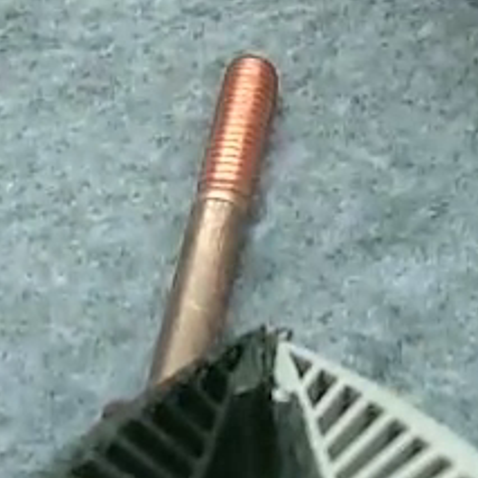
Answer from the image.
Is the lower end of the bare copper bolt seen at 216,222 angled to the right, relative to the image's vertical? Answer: Nope
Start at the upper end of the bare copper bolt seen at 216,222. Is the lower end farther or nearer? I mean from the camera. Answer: Nearer
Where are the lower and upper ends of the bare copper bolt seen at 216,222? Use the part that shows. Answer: 174,390 and 258,56
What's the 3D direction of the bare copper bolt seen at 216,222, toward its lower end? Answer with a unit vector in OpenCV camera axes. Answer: (-0.21, 0.90, -0.39)
